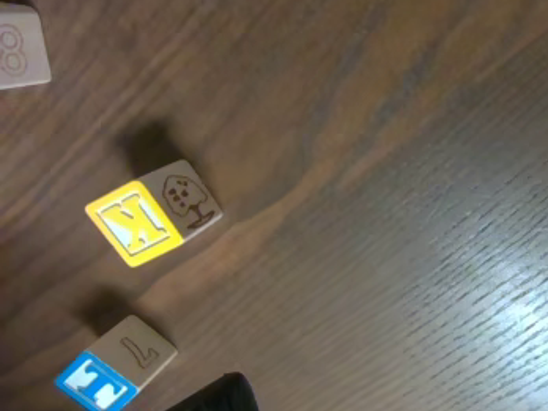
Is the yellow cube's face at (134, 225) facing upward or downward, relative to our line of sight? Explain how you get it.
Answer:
Normal (right, down, forward): x=-0.42, y=0.35, z=-0.83
Result: Down.
